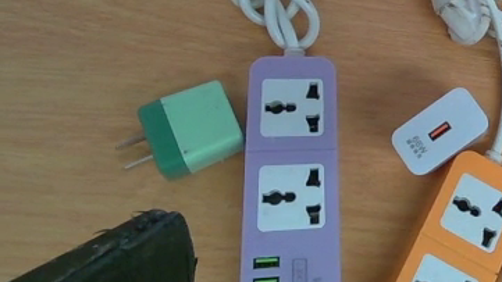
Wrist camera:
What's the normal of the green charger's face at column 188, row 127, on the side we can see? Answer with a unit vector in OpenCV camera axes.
[-0.08, -0.28, -0.96]
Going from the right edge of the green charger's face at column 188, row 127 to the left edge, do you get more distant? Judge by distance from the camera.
Yes.
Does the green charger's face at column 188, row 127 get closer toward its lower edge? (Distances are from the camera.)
Yes.
